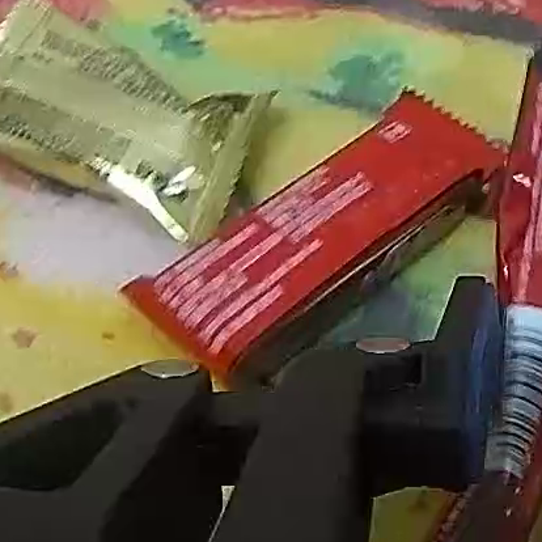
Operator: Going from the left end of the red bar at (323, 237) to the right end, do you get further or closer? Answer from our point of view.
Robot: further
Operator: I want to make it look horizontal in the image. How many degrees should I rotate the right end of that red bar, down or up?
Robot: turn it 39 degrees down
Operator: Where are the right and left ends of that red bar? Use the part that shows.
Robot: (477, 114) and (171, 360)
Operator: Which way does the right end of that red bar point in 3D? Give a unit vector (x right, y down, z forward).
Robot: x=0.73, y=-0.58, z=0.37
